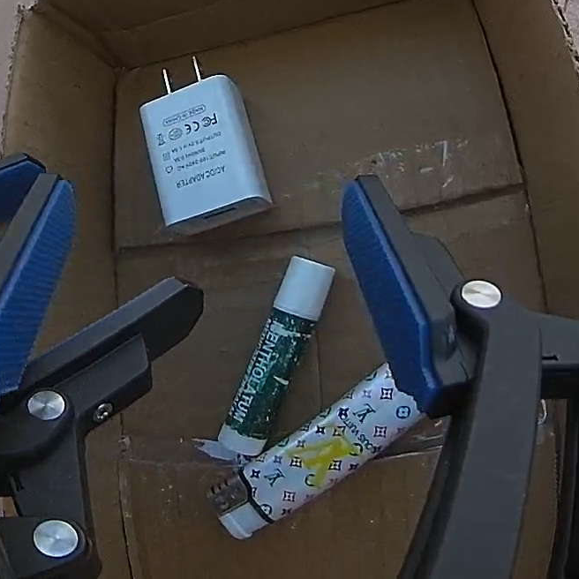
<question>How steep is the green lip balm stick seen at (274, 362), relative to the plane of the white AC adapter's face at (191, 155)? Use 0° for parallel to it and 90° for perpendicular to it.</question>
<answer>0°</answer>
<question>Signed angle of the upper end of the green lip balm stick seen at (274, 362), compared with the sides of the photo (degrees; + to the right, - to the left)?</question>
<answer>24</answer>
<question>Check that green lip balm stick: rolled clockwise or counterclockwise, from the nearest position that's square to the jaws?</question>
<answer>CW</answer>
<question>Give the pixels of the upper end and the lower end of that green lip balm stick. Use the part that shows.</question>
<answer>(316, 261) and (228, 460)</answer>
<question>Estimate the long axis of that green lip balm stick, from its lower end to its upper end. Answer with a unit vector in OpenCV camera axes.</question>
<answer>[0.35, -0.93, -0.05]</answer>
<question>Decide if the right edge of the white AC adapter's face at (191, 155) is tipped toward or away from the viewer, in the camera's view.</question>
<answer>toward</answer>
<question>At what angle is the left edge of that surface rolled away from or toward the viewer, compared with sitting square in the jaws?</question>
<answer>away by 18°</answer>
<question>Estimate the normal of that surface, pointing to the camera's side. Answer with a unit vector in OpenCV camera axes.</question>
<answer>[-0.16, -0.01, -0.99]</answer>
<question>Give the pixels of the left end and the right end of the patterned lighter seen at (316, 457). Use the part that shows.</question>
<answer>(217, 519) and (408, 385)</answer>
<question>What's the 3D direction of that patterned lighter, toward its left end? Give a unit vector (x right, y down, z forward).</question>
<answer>[-0.75, 0.66, 0.10]</answer>
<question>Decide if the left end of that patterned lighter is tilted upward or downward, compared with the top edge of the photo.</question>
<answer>down</answer>
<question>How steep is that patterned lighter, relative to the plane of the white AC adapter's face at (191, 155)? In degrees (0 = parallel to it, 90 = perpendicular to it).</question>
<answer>1°</answer>
